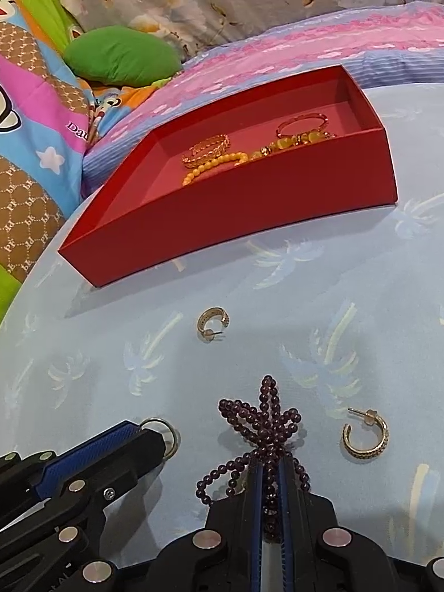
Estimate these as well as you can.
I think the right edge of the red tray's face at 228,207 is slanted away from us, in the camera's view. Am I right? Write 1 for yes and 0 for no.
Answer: 0
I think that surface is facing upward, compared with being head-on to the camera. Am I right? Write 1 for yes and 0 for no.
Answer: 0
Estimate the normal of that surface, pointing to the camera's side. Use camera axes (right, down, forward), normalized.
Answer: [-0.12, 0.76, -0.64]
